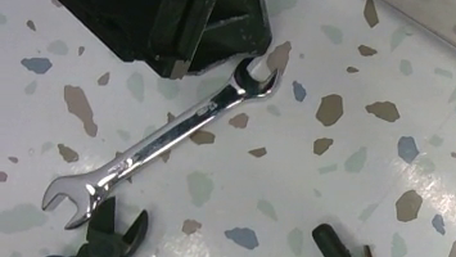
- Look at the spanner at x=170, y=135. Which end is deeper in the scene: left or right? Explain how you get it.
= Ends: right x=276, y=64; left x=51, y=215
Axis, left to right (right, down, forward): (0.81, -0.57, -0.14)
Result: the left end
